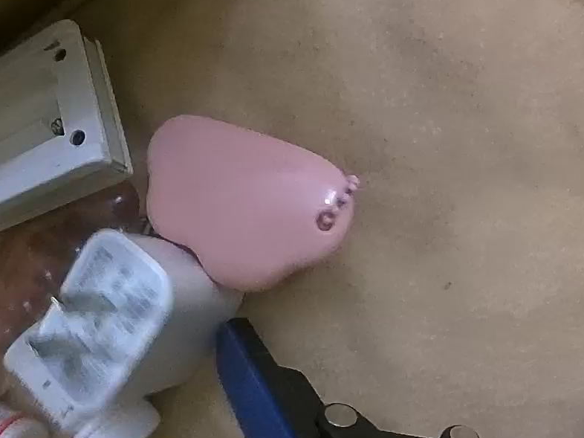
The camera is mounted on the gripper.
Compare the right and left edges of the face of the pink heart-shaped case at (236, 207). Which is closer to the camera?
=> Right
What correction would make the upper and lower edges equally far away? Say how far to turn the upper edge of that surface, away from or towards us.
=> Turn it 6 degrees towards us
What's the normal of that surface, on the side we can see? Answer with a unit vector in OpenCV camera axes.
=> [-0.18, -0.08, -0.98]
